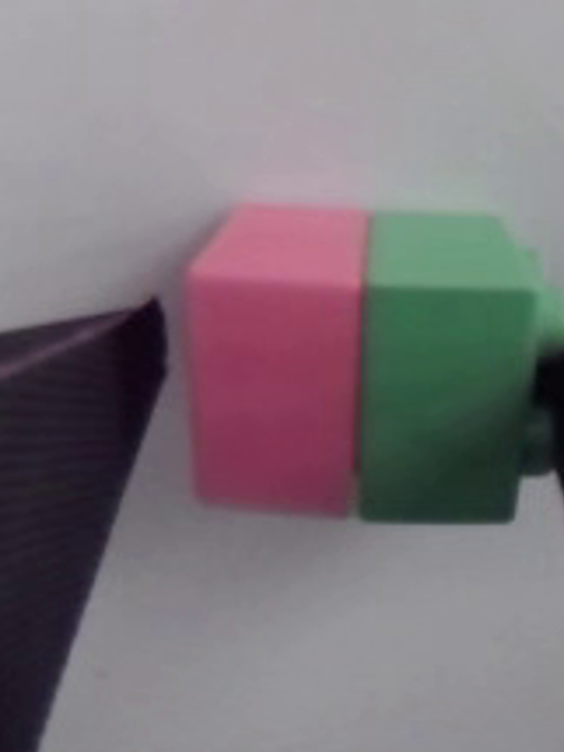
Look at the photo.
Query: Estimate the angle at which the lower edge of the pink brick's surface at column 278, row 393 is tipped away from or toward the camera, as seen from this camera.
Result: Away from the camera by 27 degrees
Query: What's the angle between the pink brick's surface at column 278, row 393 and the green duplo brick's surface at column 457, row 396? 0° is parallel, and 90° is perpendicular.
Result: 1 degree
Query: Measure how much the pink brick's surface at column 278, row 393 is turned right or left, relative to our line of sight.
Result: Left by 9 degrees
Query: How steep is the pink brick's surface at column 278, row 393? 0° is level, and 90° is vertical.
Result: 0 degrees
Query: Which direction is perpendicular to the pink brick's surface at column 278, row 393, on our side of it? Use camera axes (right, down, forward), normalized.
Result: (-0.14, 0.42, -0.90)
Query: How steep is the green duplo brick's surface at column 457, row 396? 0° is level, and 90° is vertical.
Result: 1 degree
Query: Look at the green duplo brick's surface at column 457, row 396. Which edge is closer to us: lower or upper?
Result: The upper edge
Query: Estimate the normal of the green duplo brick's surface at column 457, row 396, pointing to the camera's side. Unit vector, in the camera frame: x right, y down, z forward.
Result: (-0.14, 0.41, -0.90)
